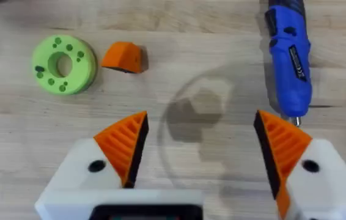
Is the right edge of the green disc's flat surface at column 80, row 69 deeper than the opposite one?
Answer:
no
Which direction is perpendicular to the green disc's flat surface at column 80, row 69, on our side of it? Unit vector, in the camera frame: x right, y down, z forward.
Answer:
[-0.15, 0.08, -0.99]
